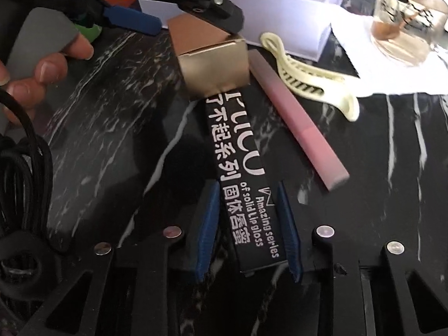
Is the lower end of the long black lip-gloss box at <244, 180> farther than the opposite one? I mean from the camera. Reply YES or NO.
NO
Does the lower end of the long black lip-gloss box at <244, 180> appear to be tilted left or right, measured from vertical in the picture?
right
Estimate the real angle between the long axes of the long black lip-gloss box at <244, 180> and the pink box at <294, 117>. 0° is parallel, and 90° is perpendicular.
12°
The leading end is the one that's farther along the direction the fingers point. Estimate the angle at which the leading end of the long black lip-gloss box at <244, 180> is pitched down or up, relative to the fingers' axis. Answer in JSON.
{"direction": "up", "degrees": 42}
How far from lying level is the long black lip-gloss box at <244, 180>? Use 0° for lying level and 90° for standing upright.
3°
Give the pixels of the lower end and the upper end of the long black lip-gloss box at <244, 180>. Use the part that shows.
<265, 268> and <224, 92>
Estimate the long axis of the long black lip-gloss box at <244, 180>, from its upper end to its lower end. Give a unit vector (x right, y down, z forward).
[0.17, 0.90, -0.40]
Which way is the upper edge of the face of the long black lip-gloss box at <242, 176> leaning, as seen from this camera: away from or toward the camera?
away
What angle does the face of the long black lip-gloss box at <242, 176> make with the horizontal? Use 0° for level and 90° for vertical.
4°
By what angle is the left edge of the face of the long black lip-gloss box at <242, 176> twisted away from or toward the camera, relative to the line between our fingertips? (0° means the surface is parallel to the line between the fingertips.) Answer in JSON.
{"direction": "away", "degrees": 5}
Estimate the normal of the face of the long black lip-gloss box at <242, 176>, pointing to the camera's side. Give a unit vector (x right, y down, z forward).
[-0.18, -0.37, -0.91]
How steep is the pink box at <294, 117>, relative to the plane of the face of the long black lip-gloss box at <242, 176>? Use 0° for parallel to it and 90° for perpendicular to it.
4°
